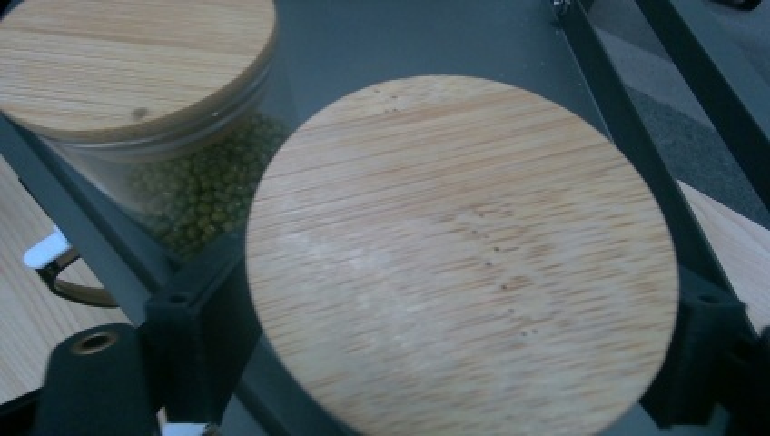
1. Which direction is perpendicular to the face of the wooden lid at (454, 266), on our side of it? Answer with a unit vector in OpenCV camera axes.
[0.00, -0.45, -0.89]
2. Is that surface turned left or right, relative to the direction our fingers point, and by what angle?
Left by 1°
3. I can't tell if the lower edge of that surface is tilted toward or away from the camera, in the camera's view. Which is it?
Toward
